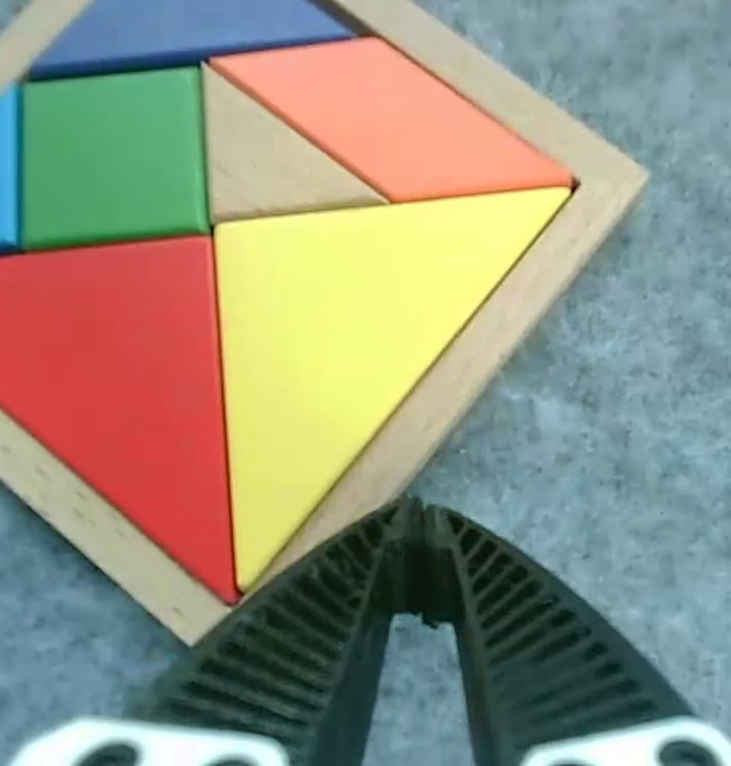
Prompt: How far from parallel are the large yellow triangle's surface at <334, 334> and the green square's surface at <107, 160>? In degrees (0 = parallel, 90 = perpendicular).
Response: 1 deg.

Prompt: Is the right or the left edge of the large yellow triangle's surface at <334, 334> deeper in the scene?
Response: Left.

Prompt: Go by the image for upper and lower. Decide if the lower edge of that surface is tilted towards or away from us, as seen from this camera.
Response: Towards.

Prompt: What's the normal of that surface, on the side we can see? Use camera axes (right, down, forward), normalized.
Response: x=-0.13, y=-0.17, z=-0.98

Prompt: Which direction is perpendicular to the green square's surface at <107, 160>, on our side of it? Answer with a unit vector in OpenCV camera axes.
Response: x=-0.15, y=-0.17, z=-0.97

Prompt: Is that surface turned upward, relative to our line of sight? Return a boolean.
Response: True

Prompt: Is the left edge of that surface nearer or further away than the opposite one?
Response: Further away.

